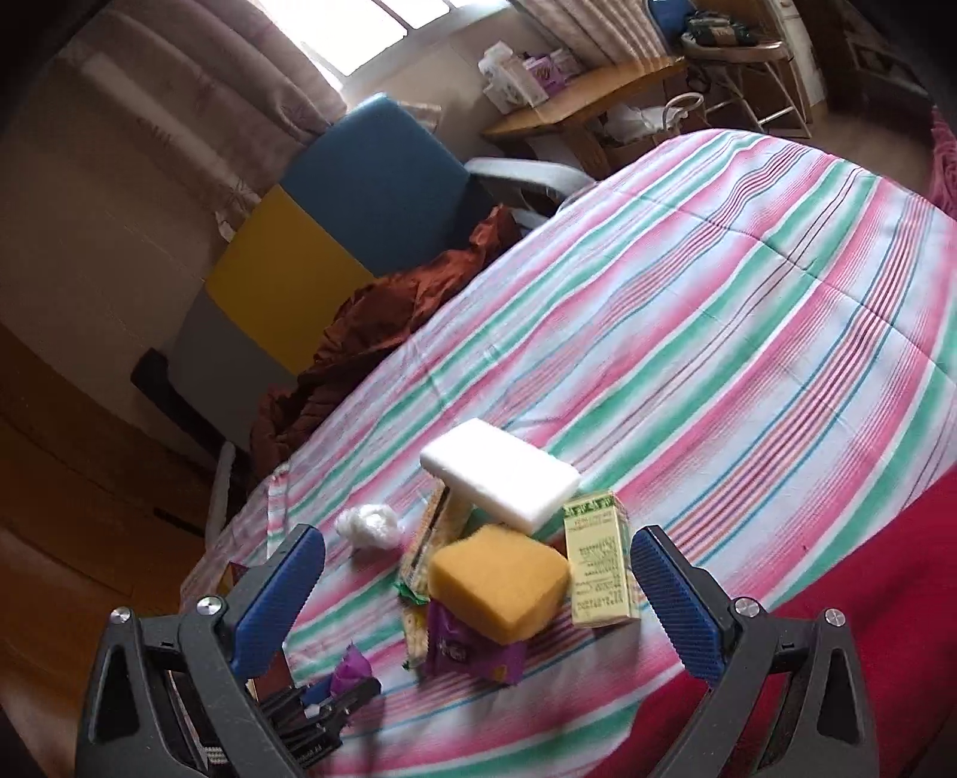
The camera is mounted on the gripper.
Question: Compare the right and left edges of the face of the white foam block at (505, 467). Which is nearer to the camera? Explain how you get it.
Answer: Normal (right, down, forward): [-0.17, -0.85, -0.49]
Result: Right

